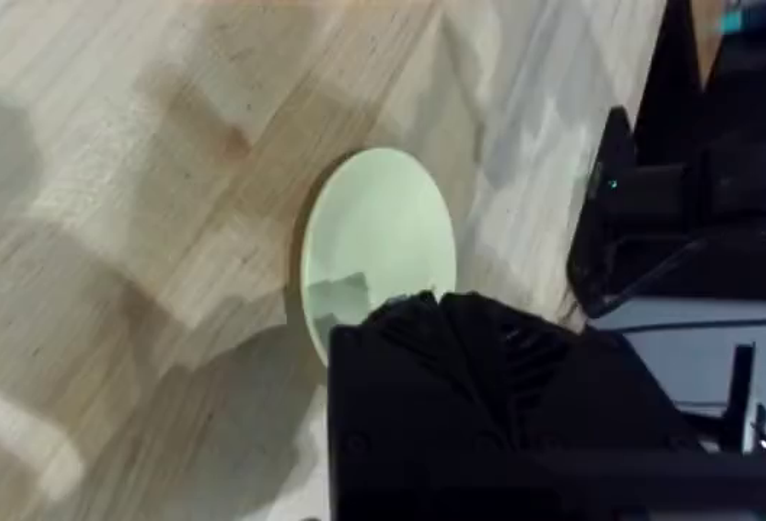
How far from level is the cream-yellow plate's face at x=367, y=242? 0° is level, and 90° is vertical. 3 deg
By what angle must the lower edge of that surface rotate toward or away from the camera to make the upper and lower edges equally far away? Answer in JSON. {"turn": "toward", "degrees": 2}
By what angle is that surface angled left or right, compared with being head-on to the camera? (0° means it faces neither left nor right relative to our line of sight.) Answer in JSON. {"direction": "right", "degrees": 50}
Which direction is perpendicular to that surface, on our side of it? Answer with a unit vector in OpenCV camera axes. x=0.78, y=0.05, z=-0.62
